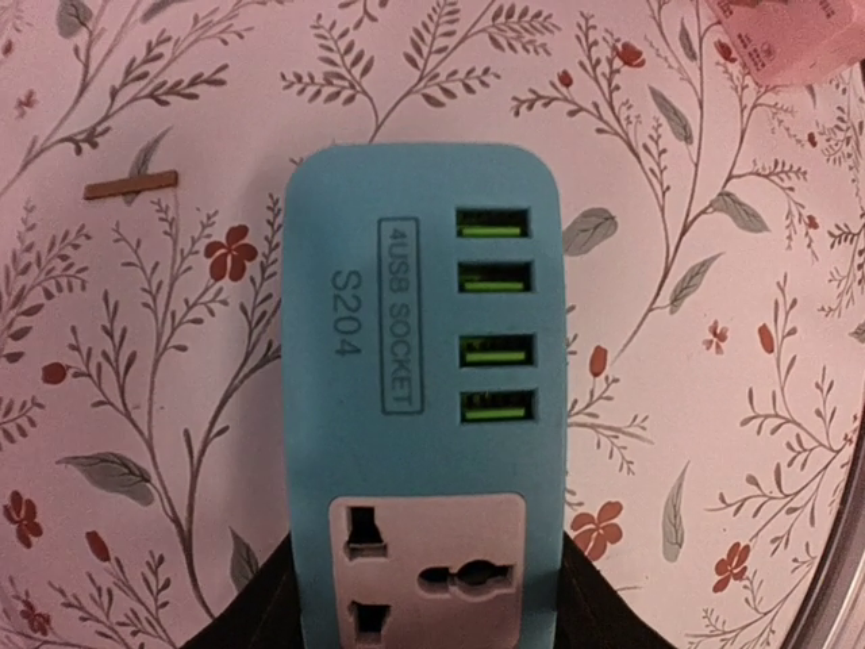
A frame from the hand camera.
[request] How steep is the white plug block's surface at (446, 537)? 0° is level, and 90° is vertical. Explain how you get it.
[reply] Normal (right, down, forward): (0.05, -0.03, -1.00)
Up: (0.14, -0.09, -0.99)
Result: 6 degrees
